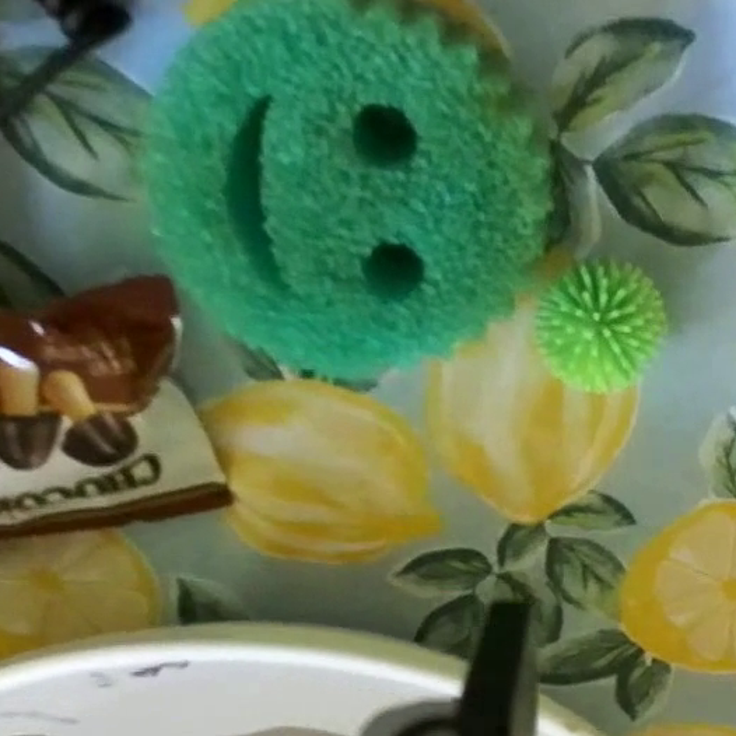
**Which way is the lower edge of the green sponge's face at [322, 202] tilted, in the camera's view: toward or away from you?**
away from me

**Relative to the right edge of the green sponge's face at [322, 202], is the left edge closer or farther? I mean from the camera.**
farther

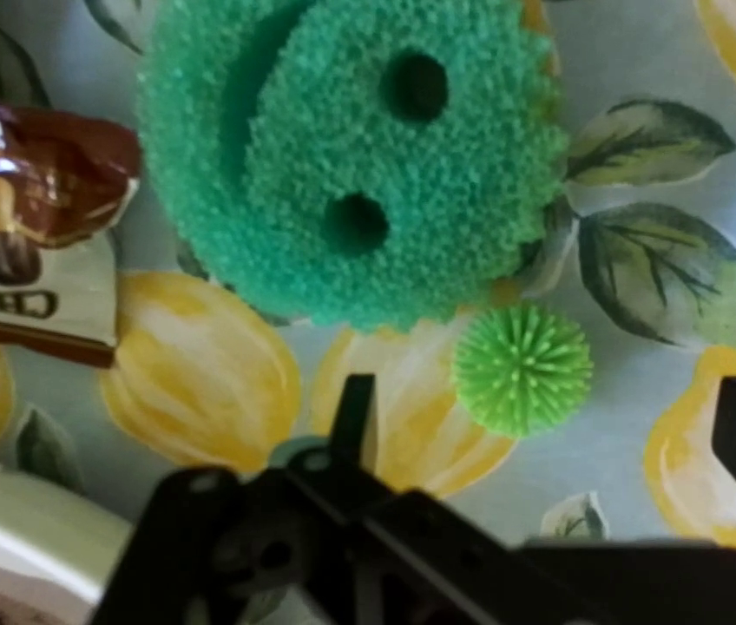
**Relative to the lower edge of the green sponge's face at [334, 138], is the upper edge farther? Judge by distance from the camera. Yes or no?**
no

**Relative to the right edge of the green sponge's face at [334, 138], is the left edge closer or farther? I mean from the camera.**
farther

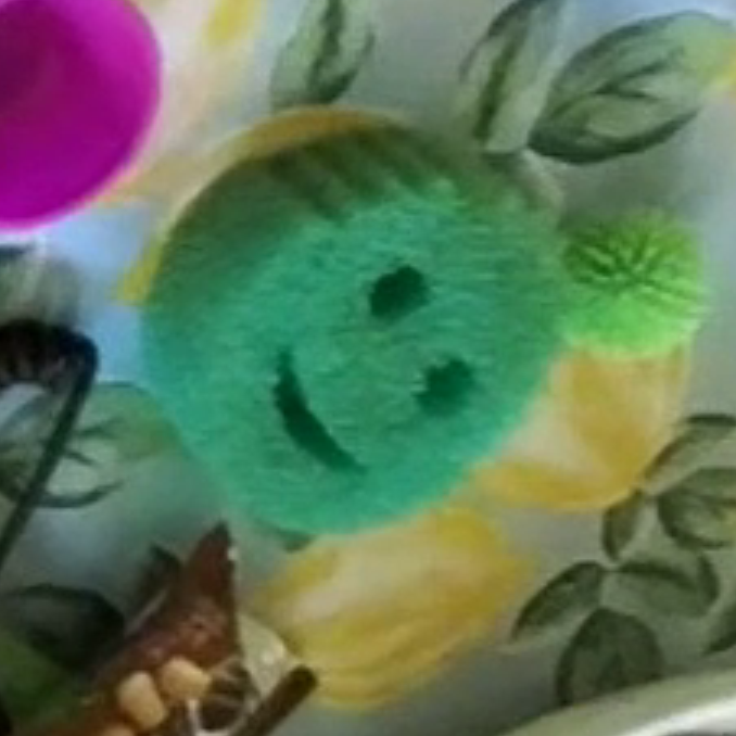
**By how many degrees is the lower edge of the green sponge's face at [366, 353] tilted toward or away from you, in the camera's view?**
34 degrees away from me

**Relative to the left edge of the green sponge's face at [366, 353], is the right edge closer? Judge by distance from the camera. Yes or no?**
no

